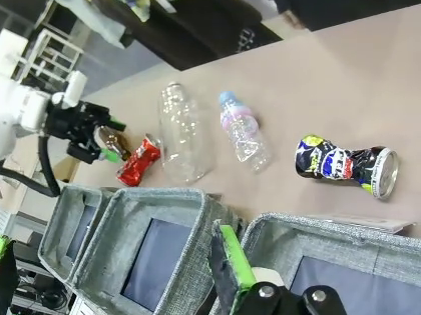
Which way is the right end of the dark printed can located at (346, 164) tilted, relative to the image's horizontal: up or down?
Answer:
Down.
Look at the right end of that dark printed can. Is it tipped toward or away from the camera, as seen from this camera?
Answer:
Toward.
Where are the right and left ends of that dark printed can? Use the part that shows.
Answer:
(397, 174) and (295, 154)
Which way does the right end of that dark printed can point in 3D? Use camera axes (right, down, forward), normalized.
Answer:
(0.59, 0.14, -0.80)
